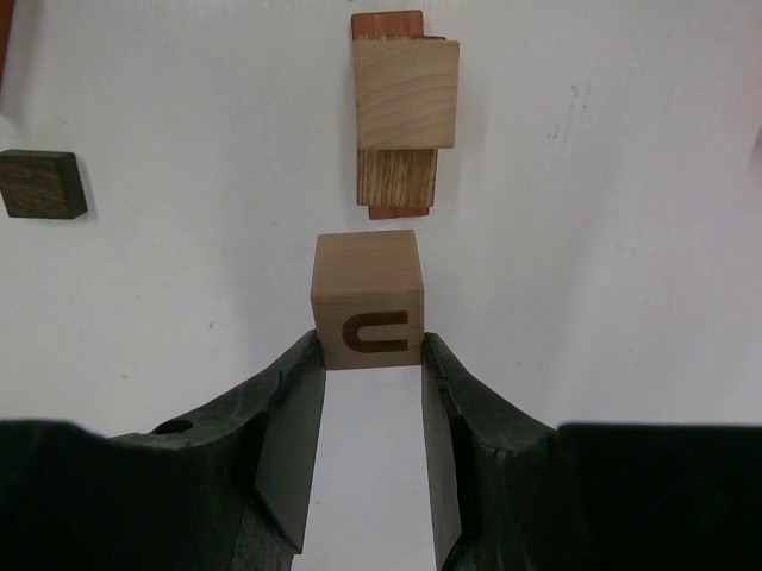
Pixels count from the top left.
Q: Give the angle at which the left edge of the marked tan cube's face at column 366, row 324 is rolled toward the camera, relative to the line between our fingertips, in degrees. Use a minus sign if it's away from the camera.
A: 3
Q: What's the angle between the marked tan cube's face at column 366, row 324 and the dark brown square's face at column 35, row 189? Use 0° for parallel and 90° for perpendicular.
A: 6°.
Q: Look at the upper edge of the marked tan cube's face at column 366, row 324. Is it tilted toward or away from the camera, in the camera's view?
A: Toward.
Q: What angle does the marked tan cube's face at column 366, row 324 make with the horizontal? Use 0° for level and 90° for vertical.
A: 6°.
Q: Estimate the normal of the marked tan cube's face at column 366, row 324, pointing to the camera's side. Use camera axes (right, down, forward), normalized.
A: x=0.03, y=0.56, z=-0.83
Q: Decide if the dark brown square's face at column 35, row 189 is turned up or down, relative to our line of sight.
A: Down.
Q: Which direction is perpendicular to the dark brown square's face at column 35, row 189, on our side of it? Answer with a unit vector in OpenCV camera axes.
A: x=0.05, y=0.47, z=-0.88
